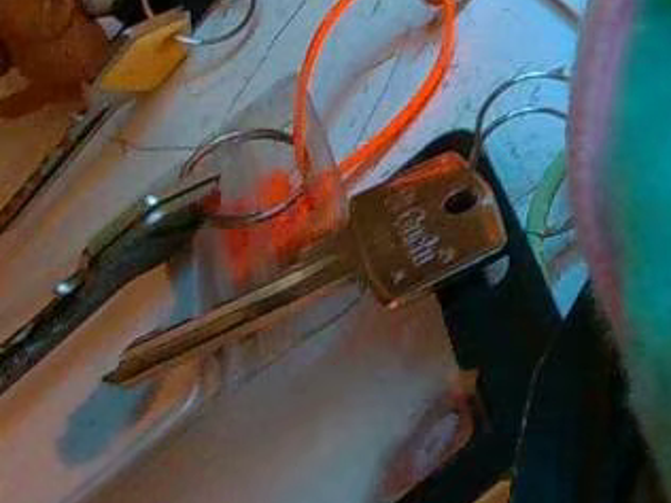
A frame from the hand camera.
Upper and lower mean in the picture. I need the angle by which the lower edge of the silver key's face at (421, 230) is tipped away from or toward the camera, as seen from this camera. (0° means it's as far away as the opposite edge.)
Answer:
toward the camera by 22°
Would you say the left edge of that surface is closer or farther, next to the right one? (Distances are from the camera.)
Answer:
farther
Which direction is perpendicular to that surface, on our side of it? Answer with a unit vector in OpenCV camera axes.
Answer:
[-0.38, -0.35, -0.86]
